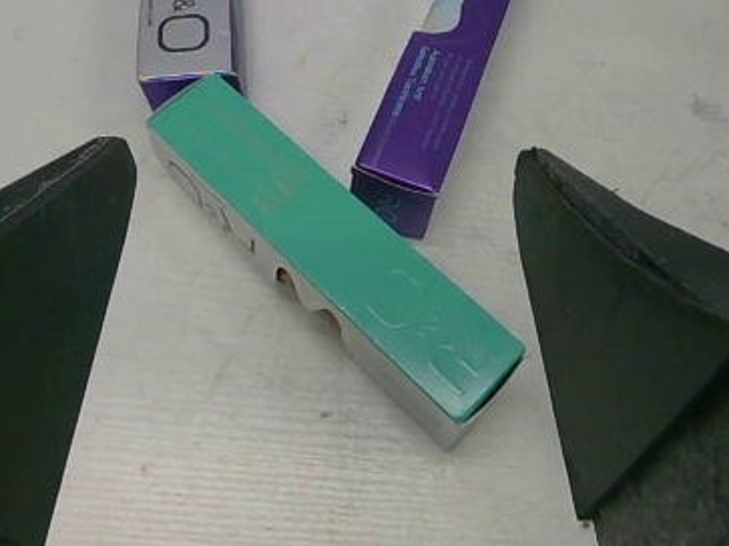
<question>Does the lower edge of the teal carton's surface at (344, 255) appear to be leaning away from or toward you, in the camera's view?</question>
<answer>toward</answer>
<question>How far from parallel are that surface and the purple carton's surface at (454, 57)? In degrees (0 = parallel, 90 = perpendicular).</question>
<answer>3 degrees</answer>
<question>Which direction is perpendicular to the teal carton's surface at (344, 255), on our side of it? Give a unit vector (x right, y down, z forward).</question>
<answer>(0.01, -0.36, -0.93)</answer>
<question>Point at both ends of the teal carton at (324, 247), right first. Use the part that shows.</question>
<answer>(491, 401) and (168, 100)</answer>
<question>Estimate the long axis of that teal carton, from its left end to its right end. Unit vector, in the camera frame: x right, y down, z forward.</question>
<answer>(0.72, 0.65, -0.25)</answer>
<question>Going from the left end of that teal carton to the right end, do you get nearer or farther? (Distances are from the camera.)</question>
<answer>nearer</answer>
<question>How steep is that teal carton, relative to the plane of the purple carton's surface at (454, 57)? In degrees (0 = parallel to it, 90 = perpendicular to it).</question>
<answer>2 degrees</answer>
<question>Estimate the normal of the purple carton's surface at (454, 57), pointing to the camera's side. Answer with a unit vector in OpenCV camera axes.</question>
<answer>(0.05, -0.36, -0.93)</answer>
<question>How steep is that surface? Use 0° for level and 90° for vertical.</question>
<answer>2 degrees</answer>
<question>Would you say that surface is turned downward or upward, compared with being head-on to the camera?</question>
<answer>up</answer>
